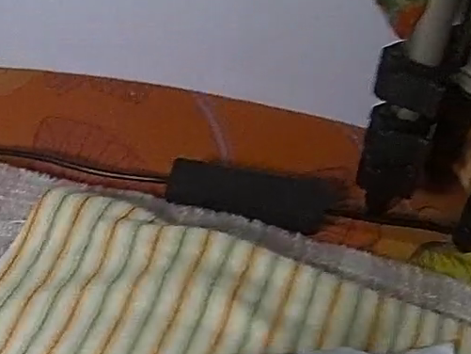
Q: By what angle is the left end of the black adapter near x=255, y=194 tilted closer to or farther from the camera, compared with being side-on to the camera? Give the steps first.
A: Ends: left x=166, y=177; right x=342, y=213
Axis, right to left (right, down, forward): x=-0.98, y=-0.17, z=0.09
Result: Farther by 3 degrees.
